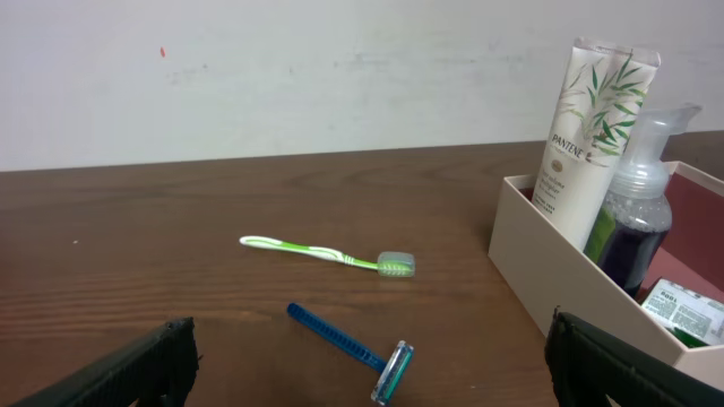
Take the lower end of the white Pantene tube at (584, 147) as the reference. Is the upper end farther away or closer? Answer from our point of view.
Closer.

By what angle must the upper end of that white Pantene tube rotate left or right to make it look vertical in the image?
Turn it left by 19°.

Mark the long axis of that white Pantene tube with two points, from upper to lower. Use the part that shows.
(620, 41) and (552, 241)

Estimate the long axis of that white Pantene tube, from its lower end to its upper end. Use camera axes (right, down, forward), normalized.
(0.07, -0.90, -0.43)

